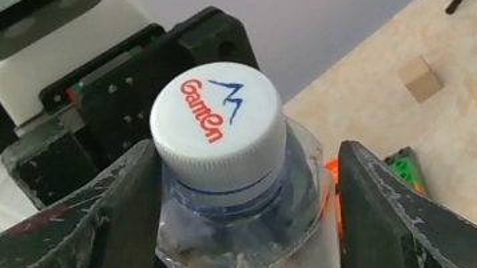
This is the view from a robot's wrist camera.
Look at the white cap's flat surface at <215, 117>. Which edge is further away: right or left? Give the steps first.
Normal (right, down, forward): x=-0.23, y=-0.62, z=-0.76
Result: the left edge
